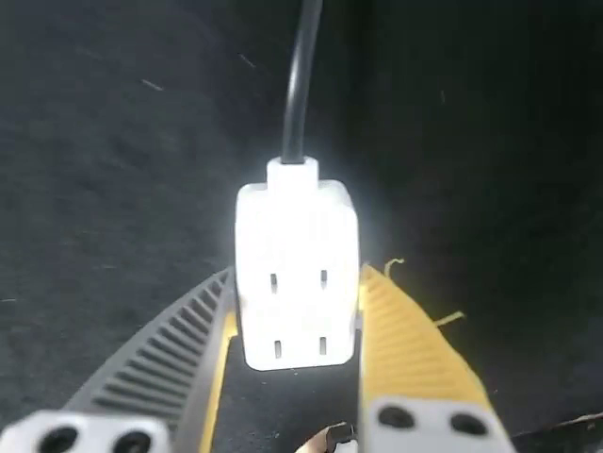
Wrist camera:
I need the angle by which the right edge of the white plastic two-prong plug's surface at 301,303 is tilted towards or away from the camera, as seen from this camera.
away from the camera by 3 degrees

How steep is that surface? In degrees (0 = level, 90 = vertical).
8 degrees

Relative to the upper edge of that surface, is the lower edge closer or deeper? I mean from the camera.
deeper

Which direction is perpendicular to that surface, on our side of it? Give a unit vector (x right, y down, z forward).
[0.05, 0.39, -0.92]

